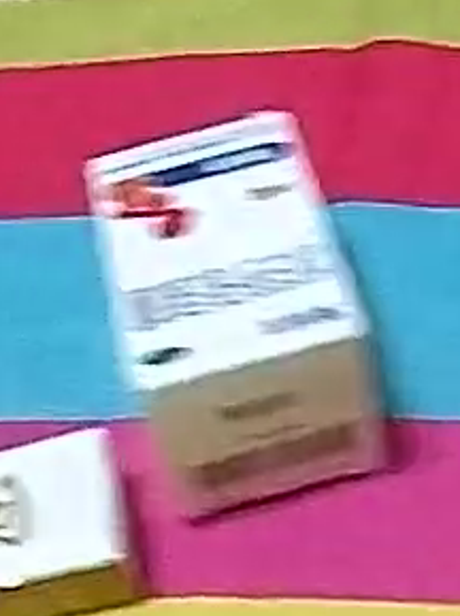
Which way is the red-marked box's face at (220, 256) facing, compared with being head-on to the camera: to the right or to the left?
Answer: to the left
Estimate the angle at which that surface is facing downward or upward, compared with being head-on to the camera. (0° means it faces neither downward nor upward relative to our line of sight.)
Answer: 47° upward
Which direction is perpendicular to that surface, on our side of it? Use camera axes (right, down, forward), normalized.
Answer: (-0.16, -0.69, -0.70)
